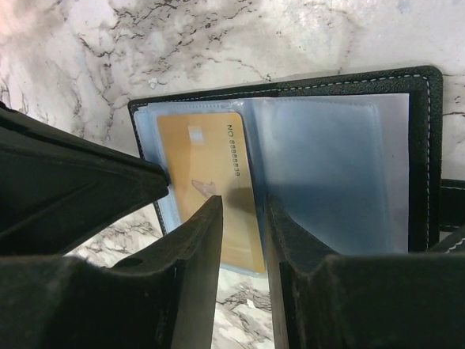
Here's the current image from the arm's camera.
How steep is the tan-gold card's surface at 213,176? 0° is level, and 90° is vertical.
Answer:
3°
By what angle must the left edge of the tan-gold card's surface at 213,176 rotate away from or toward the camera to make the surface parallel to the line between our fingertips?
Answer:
Turn it 31° toward the camera
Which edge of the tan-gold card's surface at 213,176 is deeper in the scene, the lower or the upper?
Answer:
The lower edge
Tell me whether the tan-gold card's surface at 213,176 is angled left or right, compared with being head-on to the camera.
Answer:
Left
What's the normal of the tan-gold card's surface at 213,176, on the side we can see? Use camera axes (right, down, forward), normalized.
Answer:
x=-0.57, y=0.36, z=-0.74
